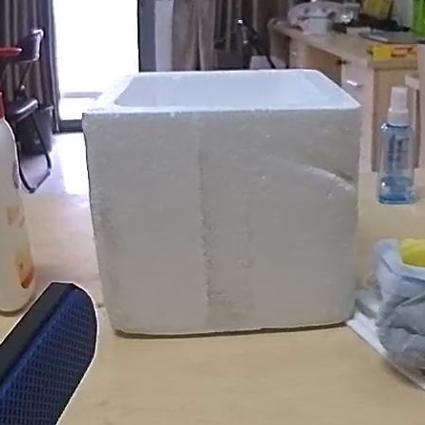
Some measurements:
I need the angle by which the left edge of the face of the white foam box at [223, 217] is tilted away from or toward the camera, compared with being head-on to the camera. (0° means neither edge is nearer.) Toward by 2°
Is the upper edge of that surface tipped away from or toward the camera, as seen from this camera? Toward
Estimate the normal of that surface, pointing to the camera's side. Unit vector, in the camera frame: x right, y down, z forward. (0.02, 0.37, -0.93)
